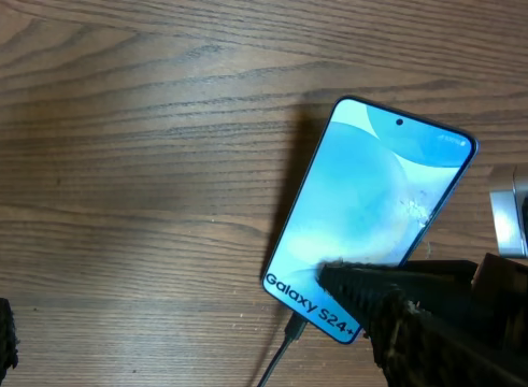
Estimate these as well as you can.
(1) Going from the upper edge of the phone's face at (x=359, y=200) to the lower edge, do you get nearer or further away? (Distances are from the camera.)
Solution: further away
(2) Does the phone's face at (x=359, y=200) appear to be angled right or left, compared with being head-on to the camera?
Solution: left
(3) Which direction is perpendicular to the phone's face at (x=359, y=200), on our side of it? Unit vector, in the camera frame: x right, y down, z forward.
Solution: [-0.36, 0.32, -0.88]
